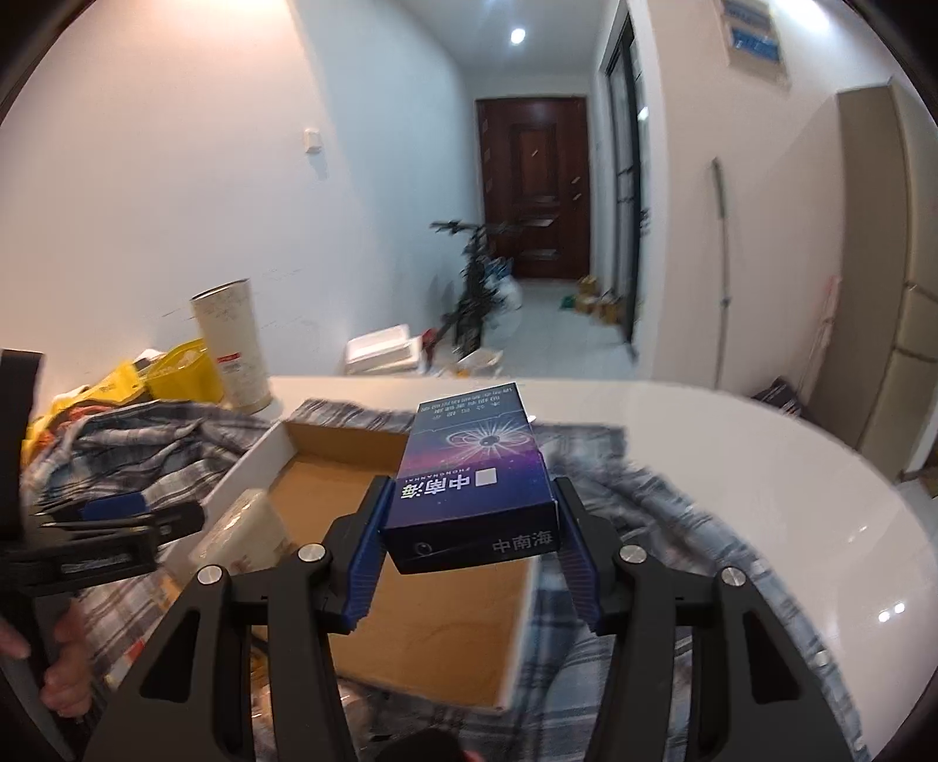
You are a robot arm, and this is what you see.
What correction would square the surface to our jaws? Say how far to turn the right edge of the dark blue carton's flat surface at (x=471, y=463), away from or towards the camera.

turn it away from the camera by 12°

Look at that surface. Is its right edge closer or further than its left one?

closer

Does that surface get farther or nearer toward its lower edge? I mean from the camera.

nearer

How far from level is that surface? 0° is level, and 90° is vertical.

11°

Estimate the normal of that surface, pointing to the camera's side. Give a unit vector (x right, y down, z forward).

x=-0.20, y=-0.91, z=-0.36

